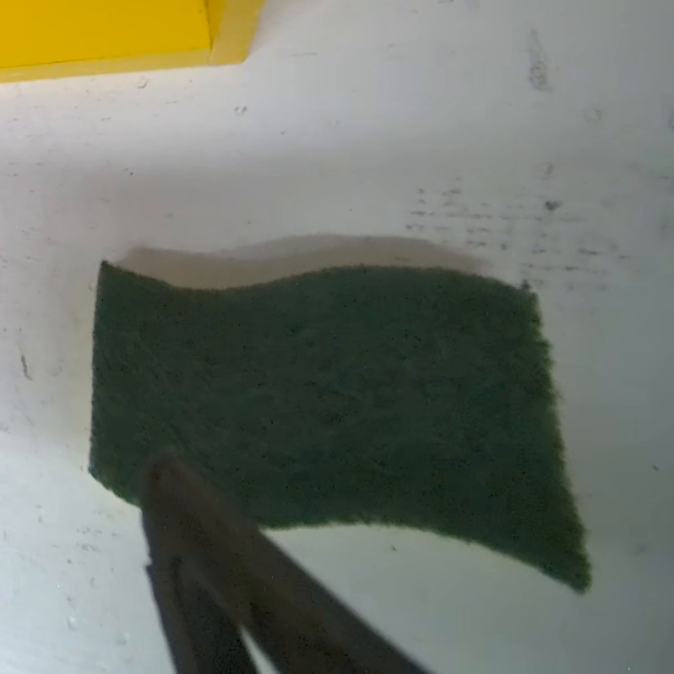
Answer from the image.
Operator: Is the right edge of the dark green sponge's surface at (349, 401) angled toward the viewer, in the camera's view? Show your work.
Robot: Normal (right, down, forward): (0.24, -0.13, -0.96)
Result: No.
